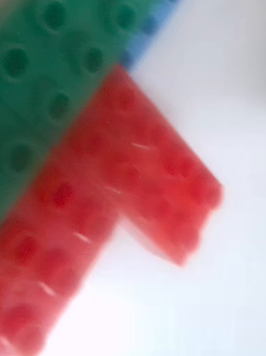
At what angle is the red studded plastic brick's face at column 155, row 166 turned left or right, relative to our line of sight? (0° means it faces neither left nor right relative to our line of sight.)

39° right

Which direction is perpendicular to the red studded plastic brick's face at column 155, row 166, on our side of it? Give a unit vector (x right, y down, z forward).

x=0.58, y=0.14, z=-0.80

